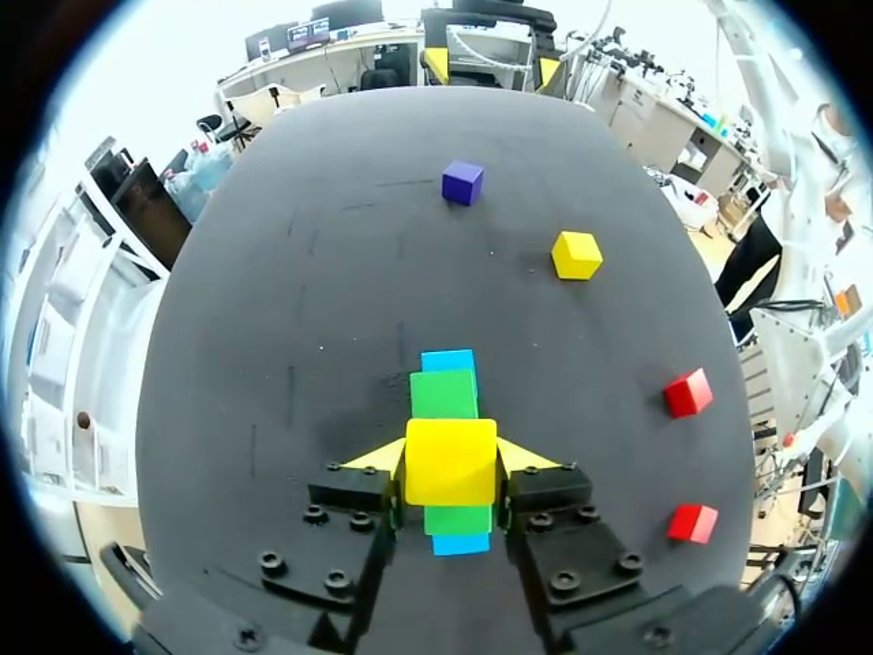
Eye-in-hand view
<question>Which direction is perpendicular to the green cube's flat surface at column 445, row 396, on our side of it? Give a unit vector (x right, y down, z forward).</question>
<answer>(-0.01, -0.42, -0.91)</answer>
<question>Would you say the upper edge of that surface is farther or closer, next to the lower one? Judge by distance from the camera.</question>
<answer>Farther</answer>
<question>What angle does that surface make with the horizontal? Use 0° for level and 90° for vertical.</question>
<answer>0 degrees</answer>
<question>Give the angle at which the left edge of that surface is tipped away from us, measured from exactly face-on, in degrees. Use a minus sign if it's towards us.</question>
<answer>-1</answer>
